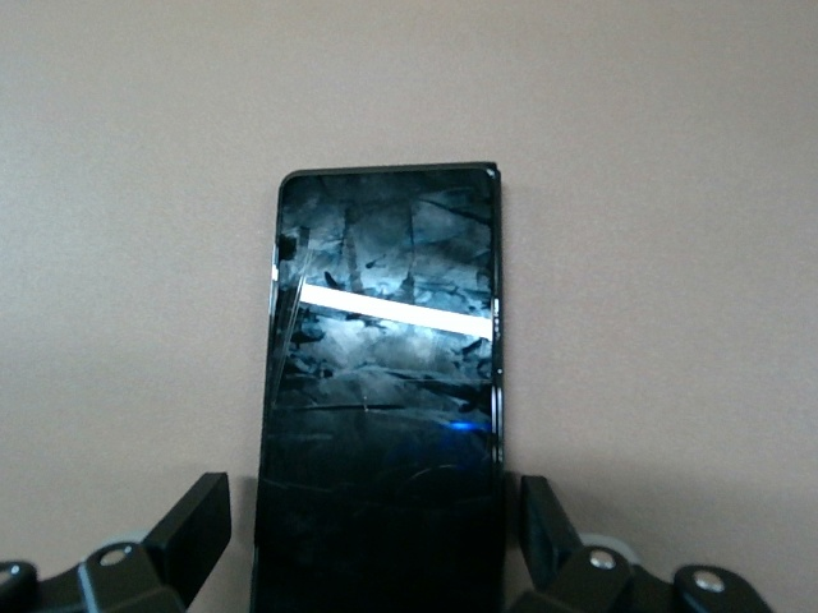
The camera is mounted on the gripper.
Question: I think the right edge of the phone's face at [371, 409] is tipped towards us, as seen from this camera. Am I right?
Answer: yes

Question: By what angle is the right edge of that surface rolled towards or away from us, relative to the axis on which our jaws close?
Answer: towards by 8 degrees

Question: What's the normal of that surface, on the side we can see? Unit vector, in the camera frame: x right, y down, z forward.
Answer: x=-0.13, y=-0.17, z=-0.98

